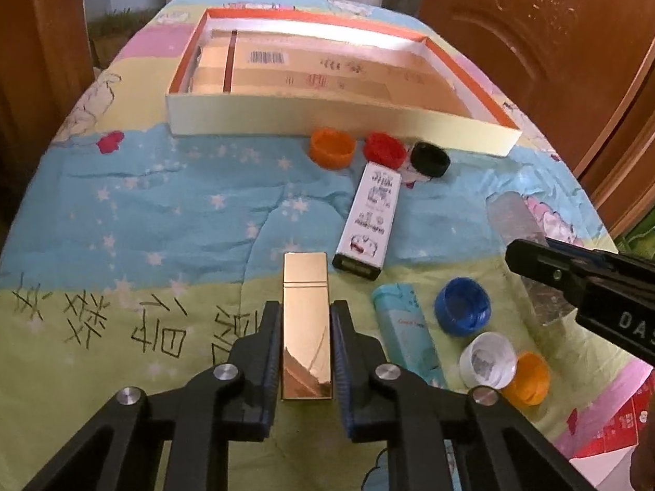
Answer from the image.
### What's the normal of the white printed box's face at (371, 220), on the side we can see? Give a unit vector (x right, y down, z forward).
x=0.21, y=-0.55, z=-0.81

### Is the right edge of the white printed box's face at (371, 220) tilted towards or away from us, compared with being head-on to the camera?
Away

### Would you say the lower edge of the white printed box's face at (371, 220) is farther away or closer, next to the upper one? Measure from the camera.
Closer

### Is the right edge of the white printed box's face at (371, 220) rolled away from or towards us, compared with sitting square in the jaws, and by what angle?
Away by 8°

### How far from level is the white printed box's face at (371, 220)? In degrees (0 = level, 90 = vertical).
1°

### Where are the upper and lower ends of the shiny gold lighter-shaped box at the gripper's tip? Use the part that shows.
(304, 252) and (307, 400)

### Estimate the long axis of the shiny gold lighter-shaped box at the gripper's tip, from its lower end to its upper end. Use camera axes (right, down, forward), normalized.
x=-0.05, y=-0.81, z=0.59

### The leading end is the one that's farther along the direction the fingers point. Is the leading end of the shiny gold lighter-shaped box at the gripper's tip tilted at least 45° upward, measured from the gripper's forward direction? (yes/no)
No

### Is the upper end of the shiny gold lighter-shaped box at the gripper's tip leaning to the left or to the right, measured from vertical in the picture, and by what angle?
Left by 1°

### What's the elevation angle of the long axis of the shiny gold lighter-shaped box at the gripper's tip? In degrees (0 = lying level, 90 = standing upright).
3°

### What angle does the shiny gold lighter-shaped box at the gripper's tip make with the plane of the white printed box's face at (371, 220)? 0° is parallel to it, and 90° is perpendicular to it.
3°

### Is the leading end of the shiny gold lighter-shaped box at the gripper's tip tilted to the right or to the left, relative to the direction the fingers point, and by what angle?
Left by 1°

